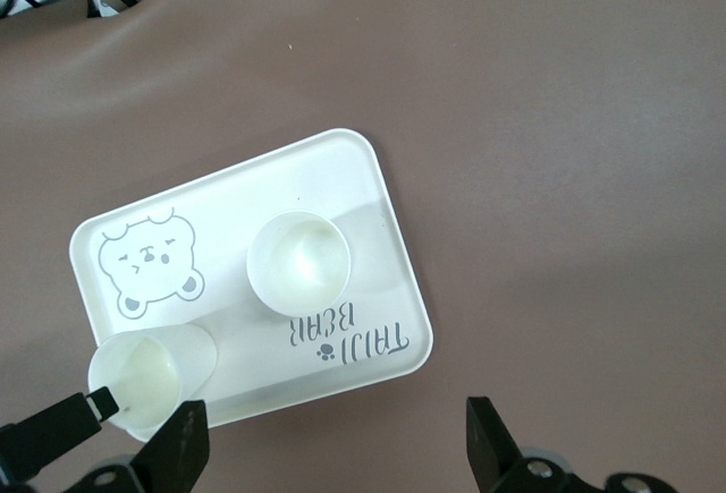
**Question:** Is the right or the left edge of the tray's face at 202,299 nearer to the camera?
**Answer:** the right edge

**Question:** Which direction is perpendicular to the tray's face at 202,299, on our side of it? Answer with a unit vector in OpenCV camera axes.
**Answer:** (-0.15, 0.02, -0.99)

